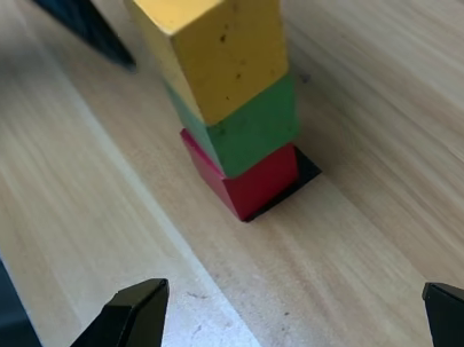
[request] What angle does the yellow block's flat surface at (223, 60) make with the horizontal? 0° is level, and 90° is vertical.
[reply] 89°
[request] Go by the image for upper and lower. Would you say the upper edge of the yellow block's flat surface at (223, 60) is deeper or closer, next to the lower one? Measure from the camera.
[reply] Closer
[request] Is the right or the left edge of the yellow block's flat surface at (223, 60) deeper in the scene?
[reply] Right
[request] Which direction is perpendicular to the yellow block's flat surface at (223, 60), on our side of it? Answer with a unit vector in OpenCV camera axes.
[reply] [0.52, 0.62, -0.59]
